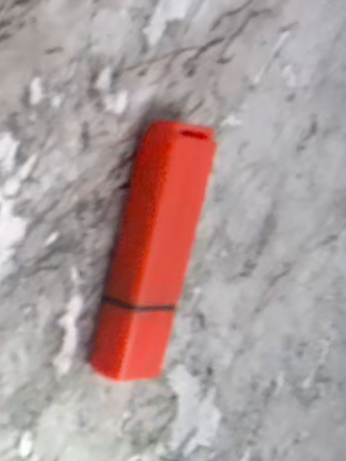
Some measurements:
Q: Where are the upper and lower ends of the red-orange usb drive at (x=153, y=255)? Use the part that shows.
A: (x=187, y=124) and (x=120, y=381)
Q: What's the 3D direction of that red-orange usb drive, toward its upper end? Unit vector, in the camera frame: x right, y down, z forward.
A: (0.23, -0.97, -0.07)
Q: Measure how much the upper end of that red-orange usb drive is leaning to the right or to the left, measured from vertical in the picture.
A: right by 15°
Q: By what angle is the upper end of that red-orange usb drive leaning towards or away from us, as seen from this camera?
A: towards by 6°
